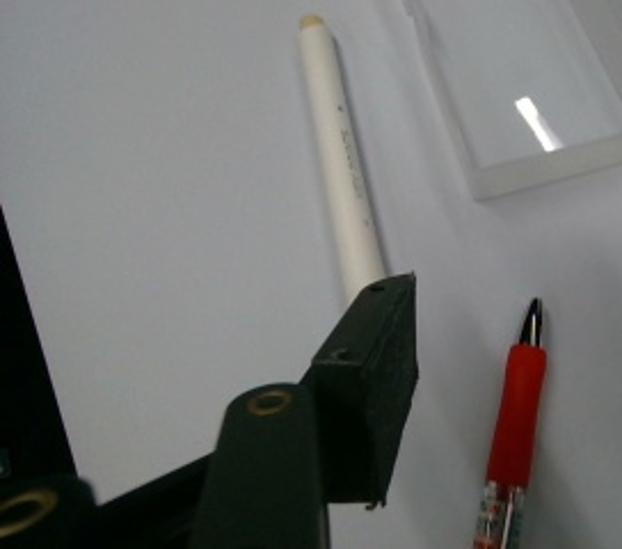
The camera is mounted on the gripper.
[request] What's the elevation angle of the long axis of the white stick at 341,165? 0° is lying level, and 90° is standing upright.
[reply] 1°
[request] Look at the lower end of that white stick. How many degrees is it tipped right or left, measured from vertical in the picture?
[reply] 11° right
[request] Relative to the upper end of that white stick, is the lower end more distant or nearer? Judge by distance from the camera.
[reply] nearer
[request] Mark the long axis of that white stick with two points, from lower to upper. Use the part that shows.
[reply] 368,297 and 311,14
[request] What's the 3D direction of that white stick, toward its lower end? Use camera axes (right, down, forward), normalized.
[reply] (0.14, 0.90, -0.41)
